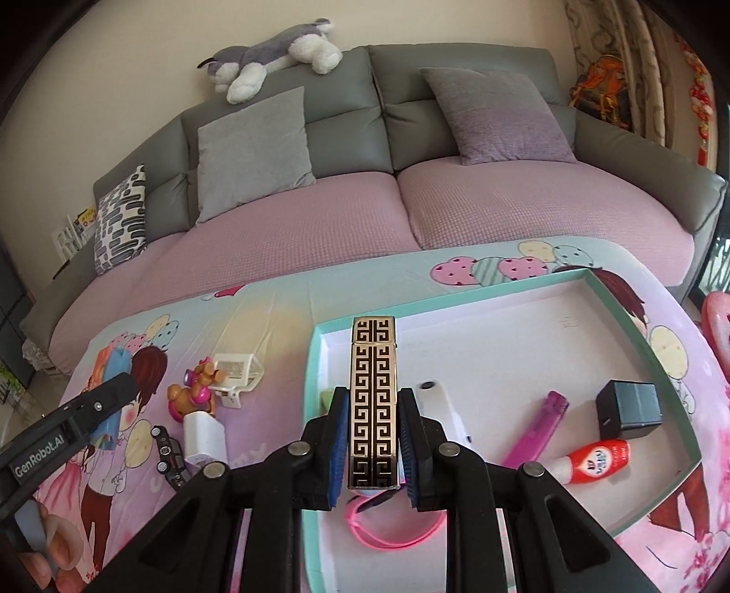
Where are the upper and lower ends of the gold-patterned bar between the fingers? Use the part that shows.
[371, 316] and [374, 489]
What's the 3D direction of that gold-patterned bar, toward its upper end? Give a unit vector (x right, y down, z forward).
(0.00, -0.77, 0.64)
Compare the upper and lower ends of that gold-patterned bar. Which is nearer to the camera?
lower
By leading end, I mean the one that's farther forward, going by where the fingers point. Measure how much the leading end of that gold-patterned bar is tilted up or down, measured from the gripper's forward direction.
up by 41 degrees
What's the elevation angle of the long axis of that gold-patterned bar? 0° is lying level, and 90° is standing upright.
10 degrees
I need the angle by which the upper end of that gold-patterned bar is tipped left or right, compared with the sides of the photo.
left by 1 degree
